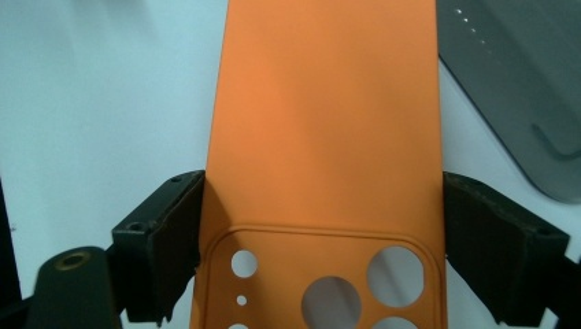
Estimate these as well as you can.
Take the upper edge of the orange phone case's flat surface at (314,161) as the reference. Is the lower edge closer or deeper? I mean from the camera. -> Closer
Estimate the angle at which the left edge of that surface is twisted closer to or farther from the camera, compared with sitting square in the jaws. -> 3 degrees farther
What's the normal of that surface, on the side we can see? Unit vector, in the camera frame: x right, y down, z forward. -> [-0.04, -0.23, -0.97]
